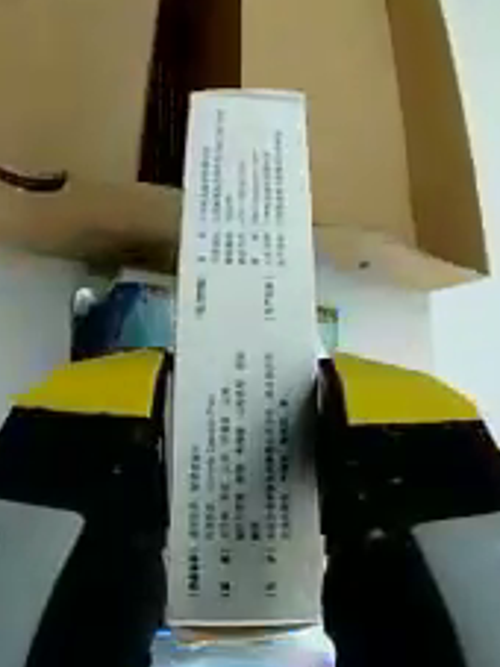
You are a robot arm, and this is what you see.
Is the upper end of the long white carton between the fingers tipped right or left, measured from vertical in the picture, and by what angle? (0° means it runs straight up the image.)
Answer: 1° right.
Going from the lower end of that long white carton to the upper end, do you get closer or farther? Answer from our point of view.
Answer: Farther.
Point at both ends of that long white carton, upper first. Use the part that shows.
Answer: x=248, y=92 and x=237, y=627
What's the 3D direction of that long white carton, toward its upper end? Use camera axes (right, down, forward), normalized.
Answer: x=0.01, y=-0.97, z=0.26
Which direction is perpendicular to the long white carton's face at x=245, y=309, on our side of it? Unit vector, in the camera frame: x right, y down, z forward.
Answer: x=0.12, y=-0.27, z=-0.96
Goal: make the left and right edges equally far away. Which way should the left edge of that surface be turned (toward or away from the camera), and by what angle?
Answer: Turn it 7° away from the camera.
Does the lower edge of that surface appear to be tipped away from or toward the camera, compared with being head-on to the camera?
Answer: Toward the camera.
